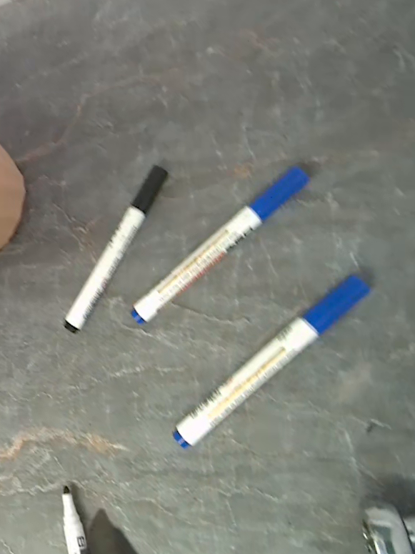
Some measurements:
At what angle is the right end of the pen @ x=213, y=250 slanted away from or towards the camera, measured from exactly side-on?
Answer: 2° towards
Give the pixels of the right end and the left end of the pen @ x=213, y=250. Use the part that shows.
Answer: x=304, y=171 and x=134, y=318
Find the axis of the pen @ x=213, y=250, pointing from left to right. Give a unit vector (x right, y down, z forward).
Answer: (0.75, -0.66, -0.07)
